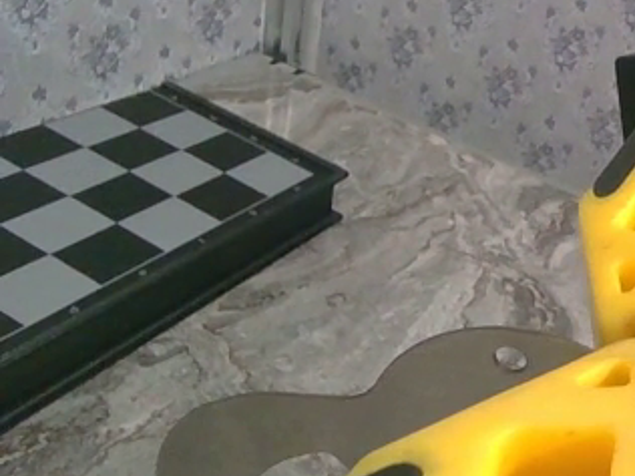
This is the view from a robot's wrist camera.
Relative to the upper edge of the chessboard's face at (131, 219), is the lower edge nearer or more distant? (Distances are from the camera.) nearer
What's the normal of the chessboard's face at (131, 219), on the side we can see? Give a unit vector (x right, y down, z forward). [0.07, -0.79, -0.61]
